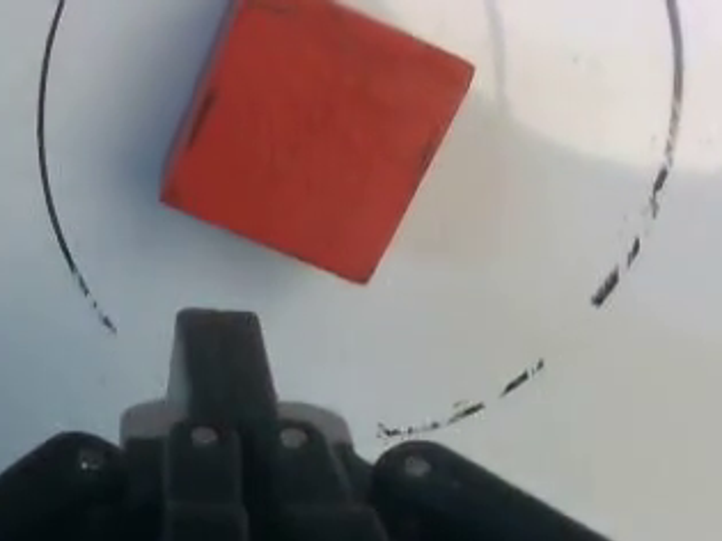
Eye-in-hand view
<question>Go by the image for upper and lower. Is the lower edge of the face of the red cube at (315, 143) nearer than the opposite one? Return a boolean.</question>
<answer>false</answer>
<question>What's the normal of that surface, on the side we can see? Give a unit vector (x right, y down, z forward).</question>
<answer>x=0.08, y=0.30, z=-0.95</answer>
